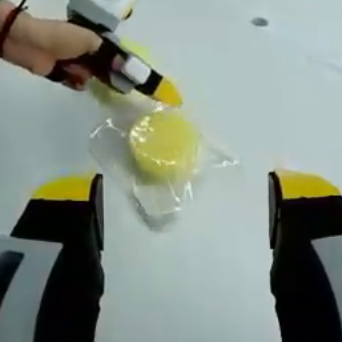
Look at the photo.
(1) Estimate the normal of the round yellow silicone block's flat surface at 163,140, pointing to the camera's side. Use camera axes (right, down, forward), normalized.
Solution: x=-0.07, y=-0.53, z=-0.85
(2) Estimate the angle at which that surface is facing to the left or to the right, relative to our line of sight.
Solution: 6° to the left
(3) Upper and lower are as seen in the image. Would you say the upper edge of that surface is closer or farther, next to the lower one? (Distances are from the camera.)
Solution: farther
